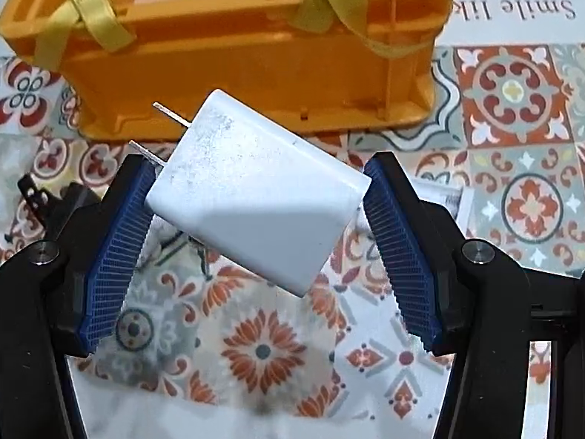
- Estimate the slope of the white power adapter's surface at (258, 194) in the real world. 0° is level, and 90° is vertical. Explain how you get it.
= Normal (right, down, forward): [0.01, 0.09, -1.00]
Up: [-0.12, -0.31, -0.94]
Result: 24 deg
